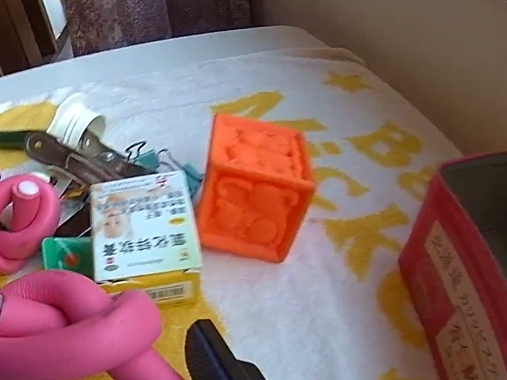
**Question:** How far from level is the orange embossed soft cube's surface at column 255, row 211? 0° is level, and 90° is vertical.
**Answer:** 87°

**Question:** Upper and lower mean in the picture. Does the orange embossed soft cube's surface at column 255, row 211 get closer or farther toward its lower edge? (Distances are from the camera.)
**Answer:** farther

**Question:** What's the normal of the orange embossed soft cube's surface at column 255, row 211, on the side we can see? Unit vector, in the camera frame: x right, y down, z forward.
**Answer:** x=-0.06, y=0.57, z=-0.82

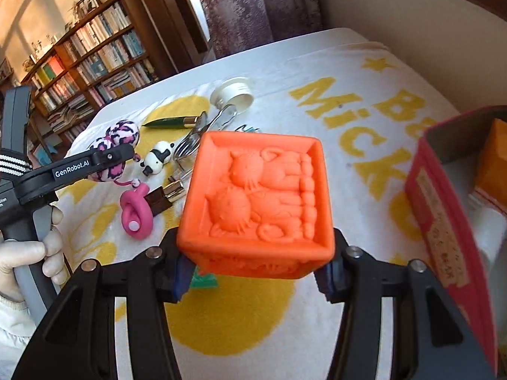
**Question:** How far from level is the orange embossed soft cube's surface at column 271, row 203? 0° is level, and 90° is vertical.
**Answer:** 19°

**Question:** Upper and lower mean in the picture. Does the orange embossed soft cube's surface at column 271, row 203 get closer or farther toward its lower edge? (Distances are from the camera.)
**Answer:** closer

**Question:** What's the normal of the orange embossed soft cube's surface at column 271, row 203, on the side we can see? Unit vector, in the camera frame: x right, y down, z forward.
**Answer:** x=0.00, y=-0.46, z=-0.89

